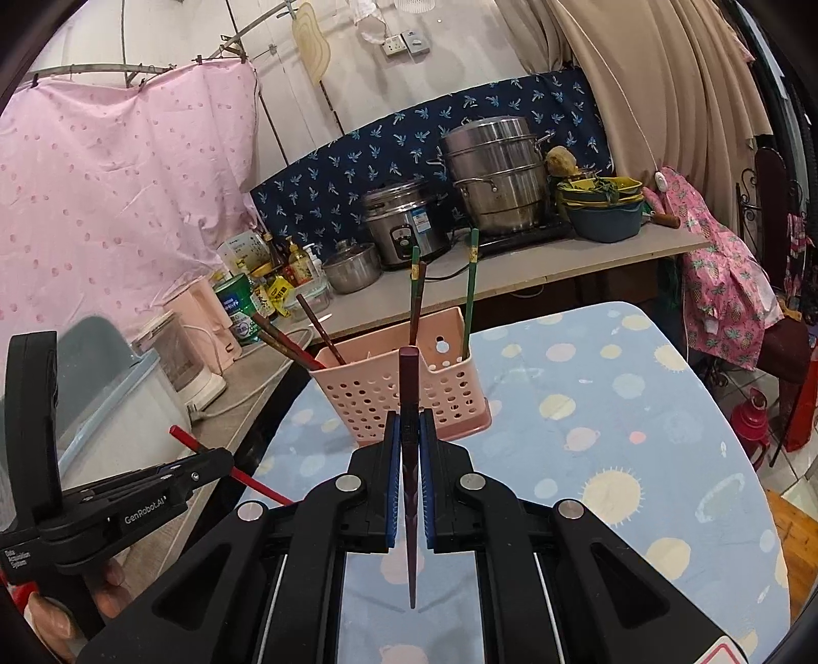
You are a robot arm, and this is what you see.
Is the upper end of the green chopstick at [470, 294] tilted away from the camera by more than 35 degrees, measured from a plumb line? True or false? false
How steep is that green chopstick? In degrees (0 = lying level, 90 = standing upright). 62 degrees
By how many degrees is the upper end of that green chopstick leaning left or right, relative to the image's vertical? right by 5 degrees
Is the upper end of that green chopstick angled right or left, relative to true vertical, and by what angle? right by 23 degrees
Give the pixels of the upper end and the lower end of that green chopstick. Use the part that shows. [475, 228] and [464, 360]
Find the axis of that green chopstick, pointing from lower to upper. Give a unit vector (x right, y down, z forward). x=0.06, y=-0.97, z=-0.22
